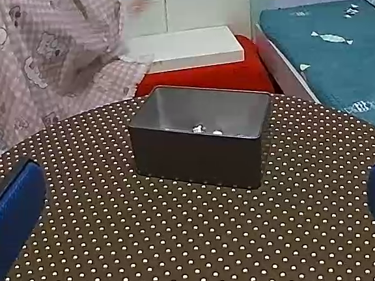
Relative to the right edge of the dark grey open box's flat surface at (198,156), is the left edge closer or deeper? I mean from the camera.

Deeper

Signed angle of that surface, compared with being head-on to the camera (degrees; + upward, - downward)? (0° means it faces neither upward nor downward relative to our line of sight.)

-38

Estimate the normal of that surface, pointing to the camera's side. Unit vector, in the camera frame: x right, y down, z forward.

x=-0.28, y=0.57, z=-0.77

